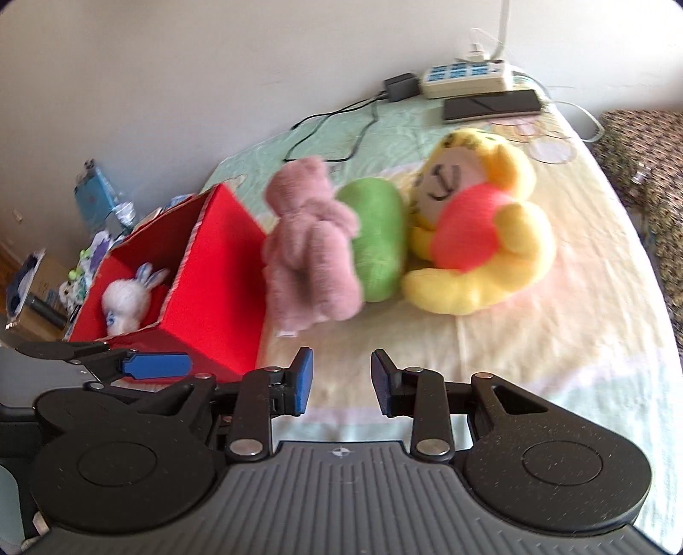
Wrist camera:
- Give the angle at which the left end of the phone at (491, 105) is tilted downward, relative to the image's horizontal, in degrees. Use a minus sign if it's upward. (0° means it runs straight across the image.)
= 6
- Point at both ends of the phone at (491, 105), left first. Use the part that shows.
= (441, 112) and (540, 101)
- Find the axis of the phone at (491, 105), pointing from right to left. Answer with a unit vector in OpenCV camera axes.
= (-0.85, 0.00, 0.53)
